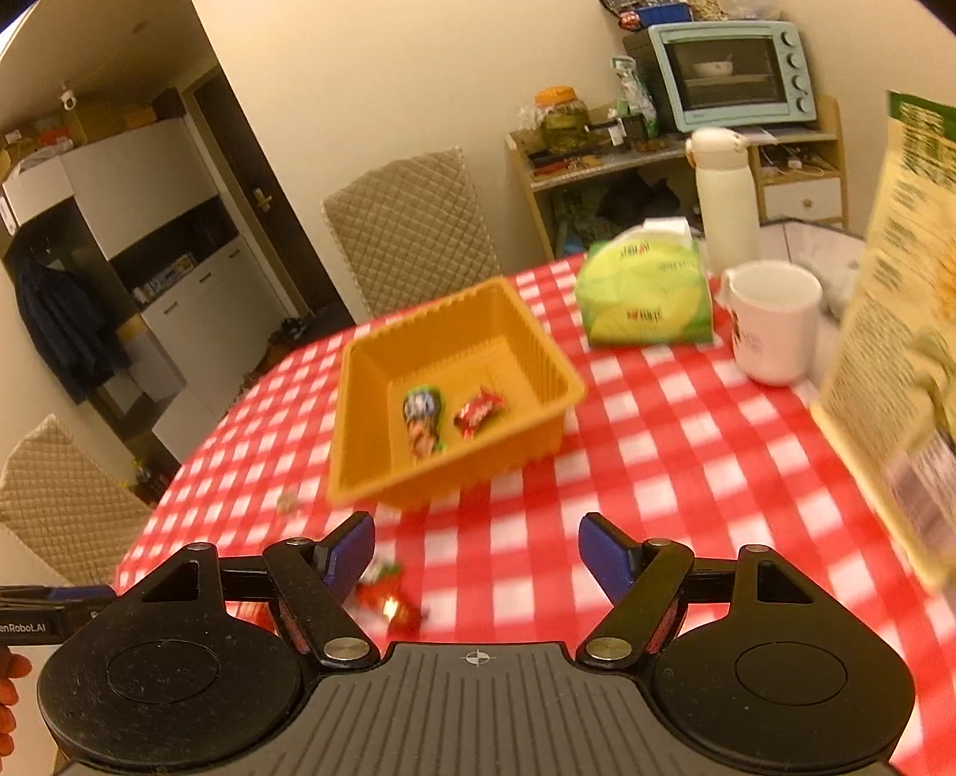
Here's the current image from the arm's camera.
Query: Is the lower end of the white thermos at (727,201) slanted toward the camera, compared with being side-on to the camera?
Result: no
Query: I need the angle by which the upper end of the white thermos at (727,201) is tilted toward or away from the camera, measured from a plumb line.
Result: 3 deg away from the camera
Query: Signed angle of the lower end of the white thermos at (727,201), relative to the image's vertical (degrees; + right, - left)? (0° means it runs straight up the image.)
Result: 9
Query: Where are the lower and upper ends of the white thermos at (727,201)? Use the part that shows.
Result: (735,276) and (713,127)
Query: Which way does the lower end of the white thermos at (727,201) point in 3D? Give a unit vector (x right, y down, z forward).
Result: x=0.33, y=0.80, z=0.51
